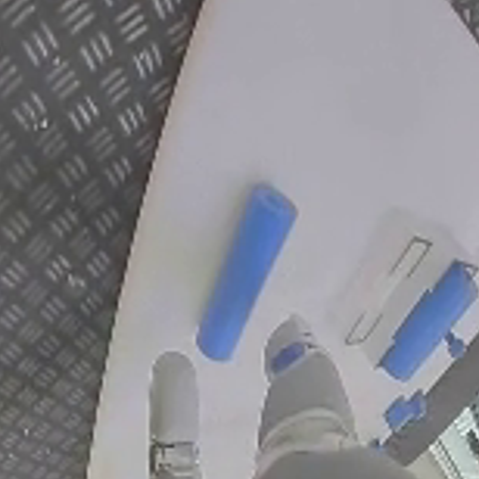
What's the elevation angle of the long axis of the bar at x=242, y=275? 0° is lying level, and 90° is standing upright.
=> 0°.
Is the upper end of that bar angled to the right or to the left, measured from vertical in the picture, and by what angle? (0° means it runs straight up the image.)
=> Right by 24°.
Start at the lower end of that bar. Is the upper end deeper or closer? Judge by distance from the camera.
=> Closer.
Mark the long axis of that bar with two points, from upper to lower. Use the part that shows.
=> x=280, y=192 and x=207, y=357
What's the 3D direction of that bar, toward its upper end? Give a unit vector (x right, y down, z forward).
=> (0.42, -0.81, -0.42)
